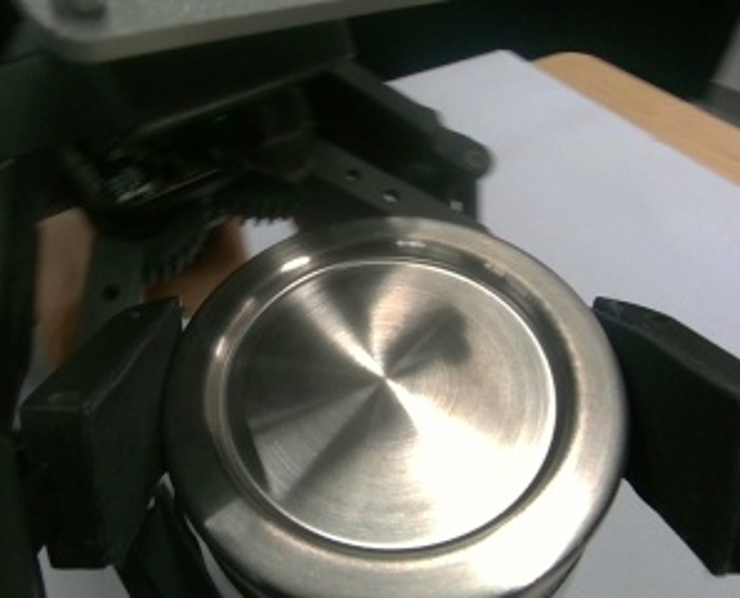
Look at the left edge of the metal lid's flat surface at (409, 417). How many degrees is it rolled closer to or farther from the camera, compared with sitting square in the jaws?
2° farther from the camera
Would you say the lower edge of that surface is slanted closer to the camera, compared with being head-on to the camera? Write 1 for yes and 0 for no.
1
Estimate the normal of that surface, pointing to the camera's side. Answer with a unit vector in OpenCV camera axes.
x=0.02, y=-0.50, z=-0.87
